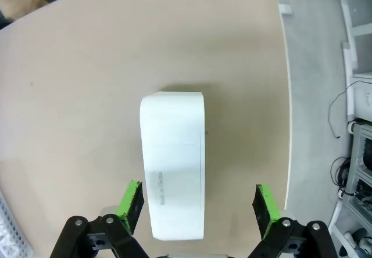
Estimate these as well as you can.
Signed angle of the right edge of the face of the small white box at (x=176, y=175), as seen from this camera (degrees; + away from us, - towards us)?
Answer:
-4
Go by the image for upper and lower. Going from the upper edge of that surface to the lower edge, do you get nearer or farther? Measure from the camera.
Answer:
farther
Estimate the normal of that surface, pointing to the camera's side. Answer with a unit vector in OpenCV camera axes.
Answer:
(-0.03, 0.24, -0.97)
